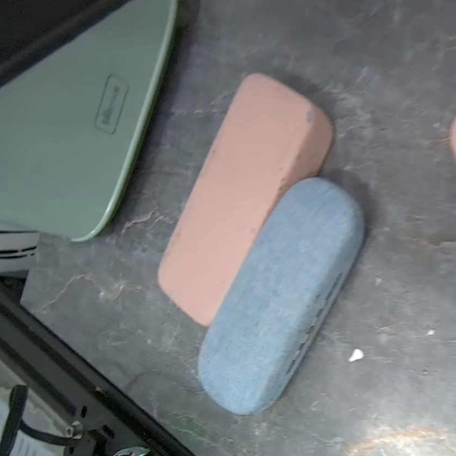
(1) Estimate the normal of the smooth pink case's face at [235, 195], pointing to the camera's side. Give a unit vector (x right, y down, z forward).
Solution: (-0.70, -0.21, -0.68)
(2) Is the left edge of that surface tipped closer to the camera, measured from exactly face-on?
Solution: nope
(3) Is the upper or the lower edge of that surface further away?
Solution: upper
